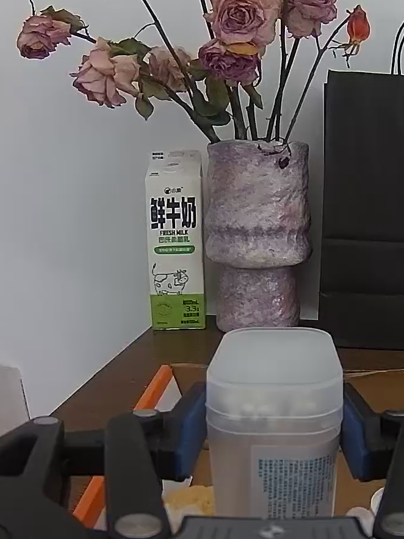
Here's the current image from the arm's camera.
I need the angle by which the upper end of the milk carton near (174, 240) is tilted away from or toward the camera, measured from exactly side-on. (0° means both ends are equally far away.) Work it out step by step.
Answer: Ends: upper (174, 150); lower (176, 330)
Axis, lower to upper (right, down, forward): (-0.01, -0.98, -0.18)
Result: 7° toward
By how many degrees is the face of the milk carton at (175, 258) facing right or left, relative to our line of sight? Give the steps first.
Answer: Normal (right, down, forward): (-0.06, 0.19, -0.98)
Result: 7° left
